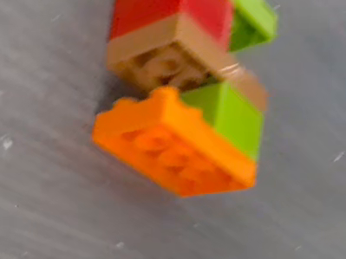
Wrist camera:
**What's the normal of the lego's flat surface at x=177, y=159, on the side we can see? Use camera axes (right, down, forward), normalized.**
[-0.11, 0.89, -0.44]

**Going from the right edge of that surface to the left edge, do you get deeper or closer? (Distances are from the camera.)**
deeper

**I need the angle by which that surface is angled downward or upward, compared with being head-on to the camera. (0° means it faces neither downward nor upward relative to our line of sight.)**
downward by 66°

